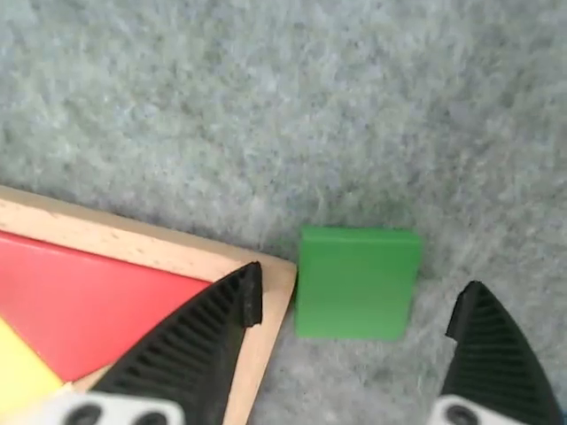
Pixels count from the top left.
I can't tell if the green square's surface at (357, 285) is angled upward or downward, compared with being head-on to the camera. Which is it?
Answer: down
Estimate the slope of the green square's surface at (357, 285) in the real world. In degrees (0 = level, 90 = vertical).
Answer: 3°
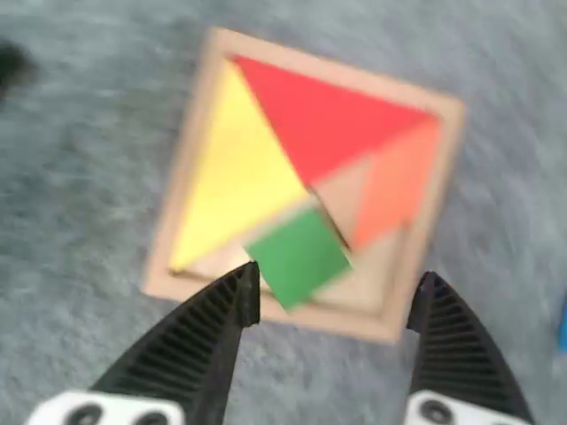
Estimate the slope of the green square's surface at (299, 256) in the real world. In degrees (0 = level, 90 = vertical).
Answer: 1°
